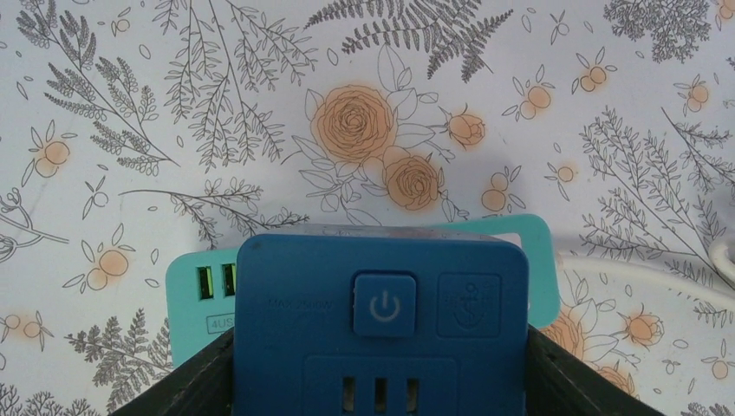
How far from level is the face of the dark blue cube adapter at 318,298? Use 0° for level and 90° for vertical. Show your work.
Normal (right, down, forward): [0.00, -0.03, -1.00]
Up: [0.10, -0.07, -0.99]
Result: 6°

